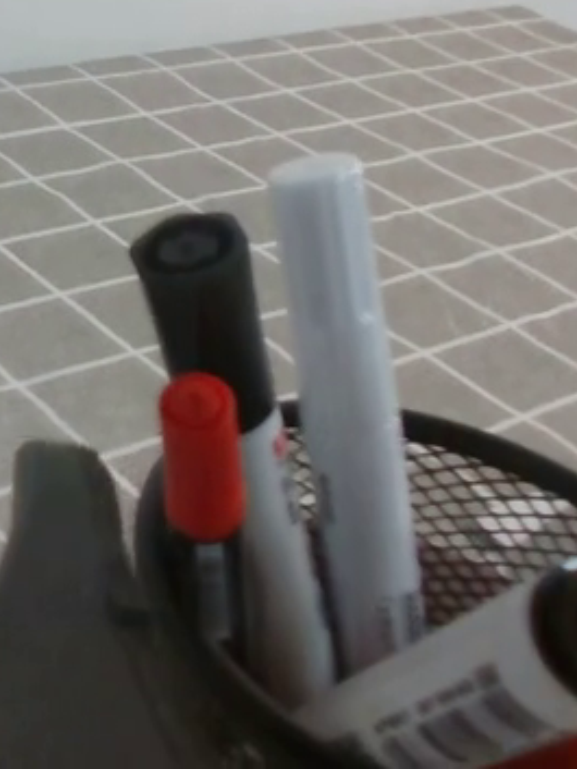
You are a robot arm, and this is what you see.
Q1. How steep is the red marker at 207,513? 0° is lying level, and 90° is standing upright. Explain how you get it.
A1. Ends: upper 196,373; lower 219,661
Axis, lower to upper (right, down, forward): [0.01, -0.65, -0.76]
Up: [0.26, -0.82, -0.51]
Result: 67°

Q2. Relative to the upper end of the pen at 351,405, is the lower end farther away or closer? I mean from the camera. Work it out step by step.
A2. Ends: lower 391,670; upper 313,155
Axis, upper to lower (right, down, forward): [0.13, 0.91, 0.39]
Result: farther away

